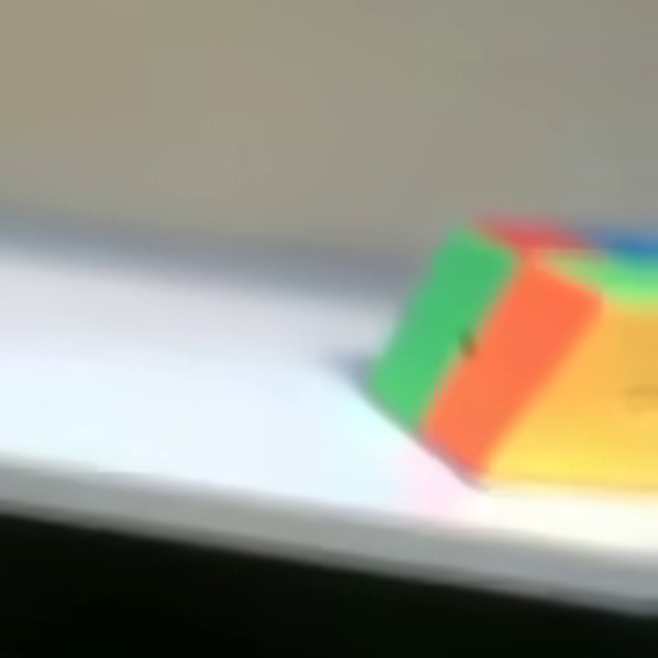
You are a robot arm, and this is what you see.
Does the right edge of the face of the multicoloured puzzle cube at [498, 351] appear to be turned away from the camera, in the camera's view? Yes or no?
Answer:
no
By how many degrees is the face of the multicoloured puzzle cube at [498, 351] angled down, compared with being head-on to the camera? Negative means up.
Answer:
-11
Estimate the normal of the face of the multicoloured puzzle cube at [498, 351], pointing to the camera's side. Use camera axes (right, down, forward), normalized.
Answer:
(-0.78, -0.13, -0.61)
